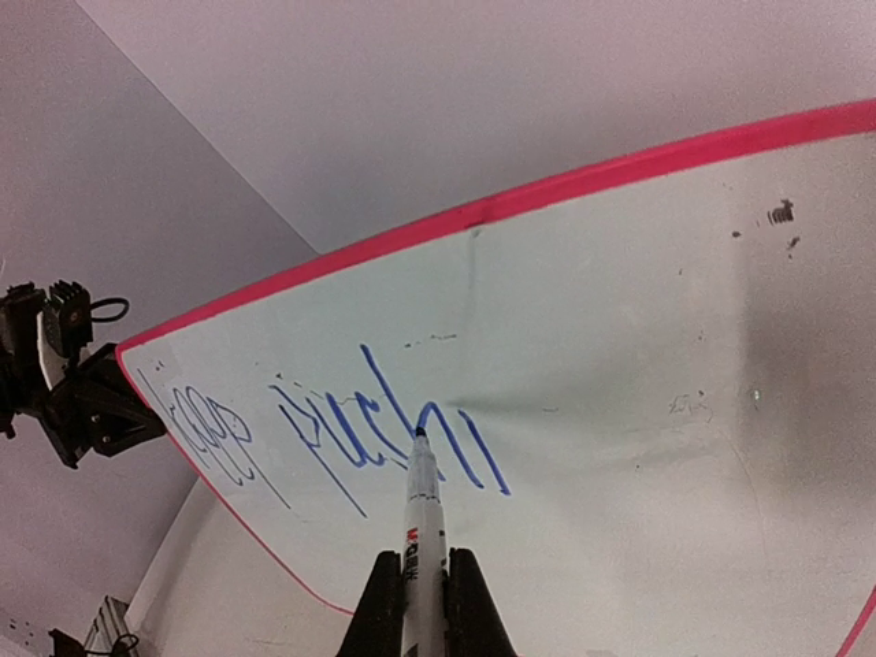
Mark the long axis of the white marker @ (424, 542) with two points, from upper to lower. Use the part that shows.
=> (423, 427) and (425, 656)
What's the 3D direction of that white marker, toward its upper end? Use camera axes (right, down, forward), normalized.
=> (-0.03, -0.16, 0.99)
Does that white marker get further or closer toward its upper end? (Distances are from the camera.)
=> further
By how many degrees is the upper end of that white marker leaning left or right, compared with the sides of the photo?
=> 0°
